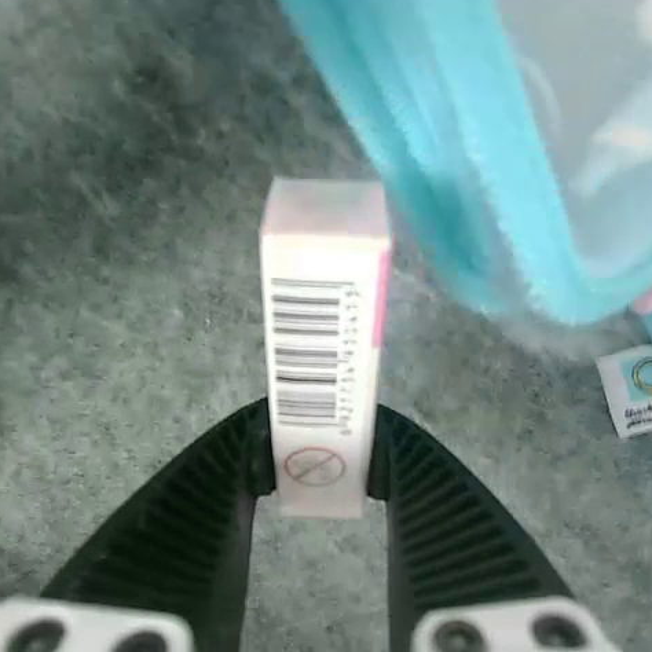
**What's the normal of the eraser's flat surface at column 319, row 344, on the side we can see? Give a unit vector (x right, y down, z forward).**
[-0.07, 0.58, -0.81]

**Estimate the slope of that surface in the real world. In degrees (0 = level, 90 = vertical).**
21 degrees

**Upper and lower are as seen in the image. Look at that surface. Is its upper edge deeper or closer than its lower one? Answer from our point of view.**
Closer

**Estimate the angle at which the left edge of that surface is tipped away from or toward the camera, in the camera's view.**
Away by 5 degrees

